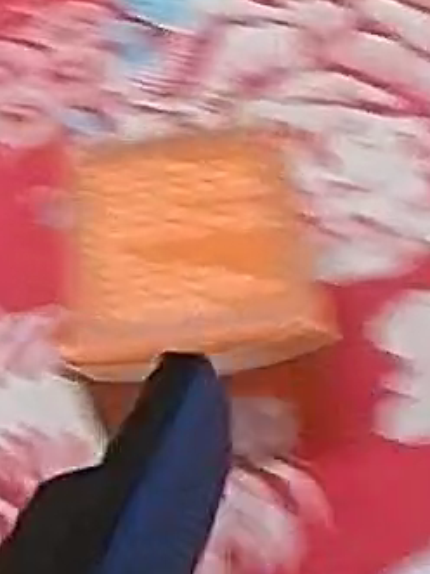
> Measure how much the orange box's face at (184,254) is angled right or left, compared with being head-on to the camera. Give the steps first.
Normal (right, down, forward): x=-0.11, y=-0.51, z=-0.85
Result: 9 deg left
